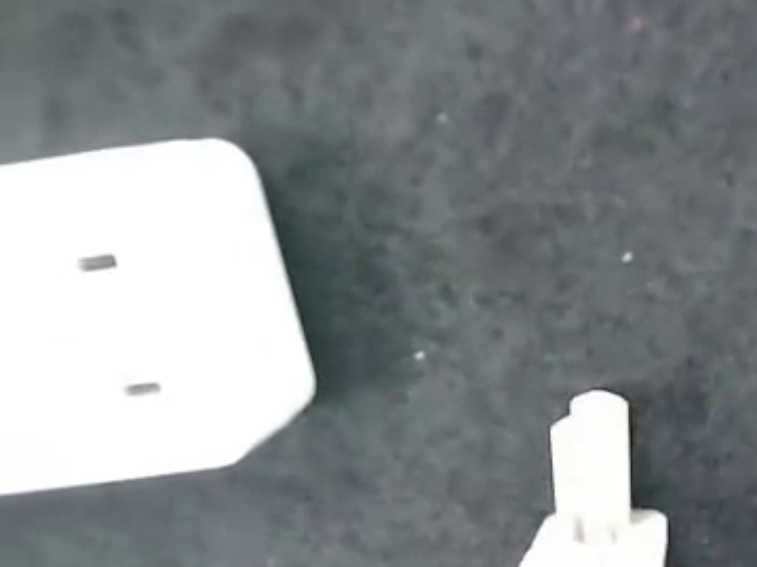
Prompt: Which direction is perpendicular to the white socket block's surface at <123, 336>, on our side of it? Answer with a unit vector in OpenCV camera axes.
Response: (-0.29, 0.17, -0.94)

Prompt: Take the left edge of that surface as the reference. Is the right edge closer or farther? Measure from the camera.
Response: closer

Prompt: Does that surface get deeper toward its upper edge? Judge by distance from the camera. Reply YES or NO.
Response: NO

